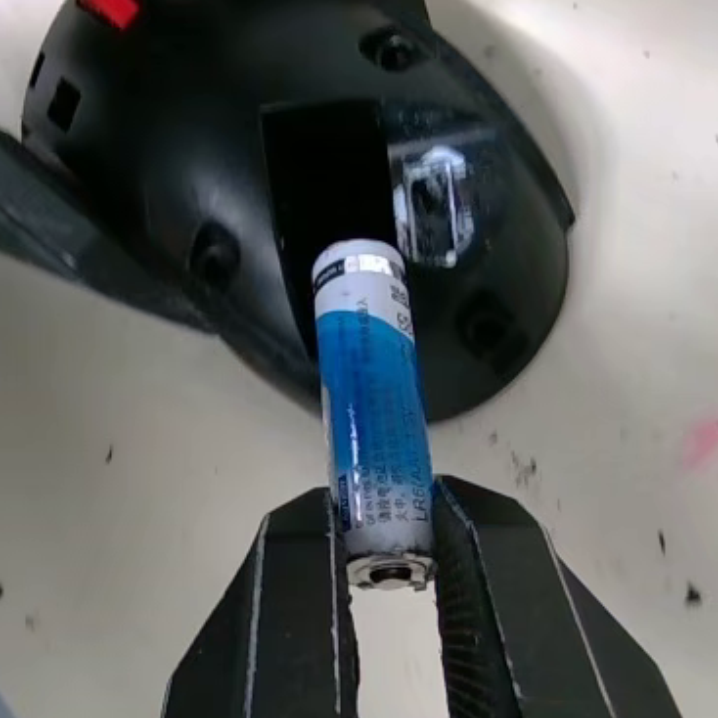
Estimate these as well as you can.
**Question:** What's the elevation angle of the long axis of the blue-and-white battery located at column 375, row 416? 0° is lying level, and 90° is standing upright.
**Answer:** 25 deg

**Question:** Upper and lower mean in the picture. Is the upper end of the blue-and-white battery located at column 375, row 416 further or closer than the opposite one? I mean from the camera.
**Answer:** Further

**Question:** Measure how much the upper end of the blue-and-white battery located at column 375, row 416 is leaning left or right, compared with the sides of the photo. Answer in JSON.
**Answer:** {"direction": "left", "degrees": 7}

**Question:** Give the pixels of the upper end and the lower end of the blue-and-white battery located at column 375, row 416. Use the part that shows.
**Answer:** column 354, row 240 and column 396, row 590

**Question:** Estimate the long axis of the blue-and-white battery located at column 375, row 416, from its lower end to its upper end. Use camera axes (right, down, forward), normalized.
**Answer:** x=-0.09, y=-0.75, z=0.66

